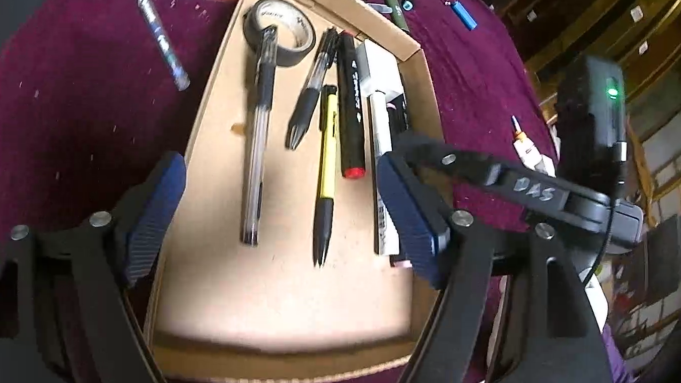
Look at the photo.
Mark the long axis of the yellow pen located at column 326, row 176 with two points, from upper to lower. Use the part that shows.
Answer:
column 330, row 85 and column 319, row 266
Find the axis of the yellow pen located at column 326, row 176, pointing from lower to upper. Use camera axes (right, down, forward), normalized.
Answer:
(0.03, -0.95, 0.32)
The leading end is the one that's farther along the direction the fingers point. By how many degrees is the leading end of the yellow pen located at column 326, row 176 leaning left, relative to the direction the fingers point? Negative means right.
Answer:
-9
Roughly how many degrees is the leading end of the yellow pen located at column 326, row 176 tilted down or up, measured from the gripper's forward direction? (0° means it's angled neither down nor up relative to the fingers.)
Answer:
up by 34°
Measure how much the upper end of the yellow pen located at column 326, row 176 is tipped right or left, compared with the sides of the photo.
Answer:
right by 3°
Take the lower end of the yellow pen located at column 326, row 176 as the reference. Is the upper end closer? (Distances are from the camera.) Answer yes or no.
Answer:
no
